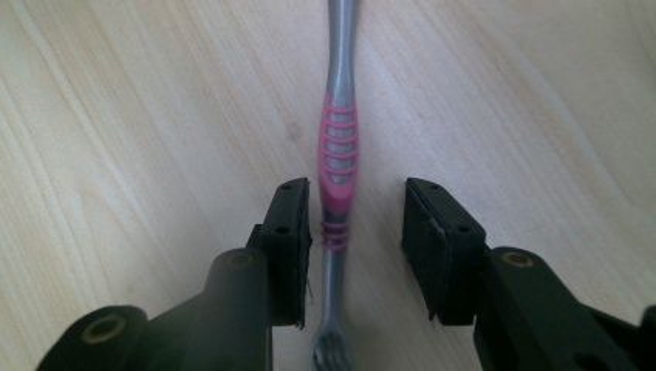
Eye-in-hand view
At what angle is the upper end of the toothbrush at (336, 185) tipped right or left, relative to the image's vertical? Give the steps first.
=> Ends: upper (343, 0); lower (330, 369)
Result: Right by 2 deg
